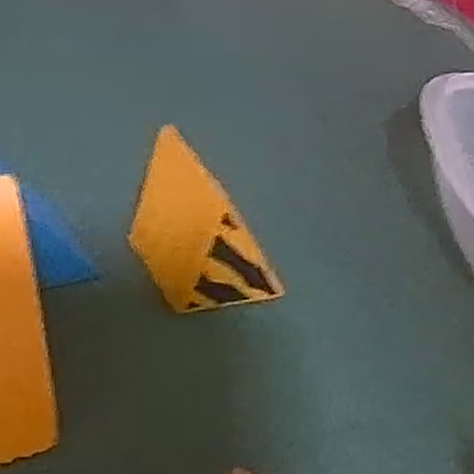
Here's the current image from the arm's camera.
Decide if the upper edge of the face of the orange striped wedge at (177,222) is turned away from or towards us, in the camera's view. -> Towards us
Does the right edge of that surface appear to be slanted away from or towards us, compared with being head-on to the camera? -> Towards us
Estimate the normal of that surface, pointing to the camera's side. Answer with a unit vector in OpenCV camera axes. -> x=-0.74, y=0.13, z=-0.66
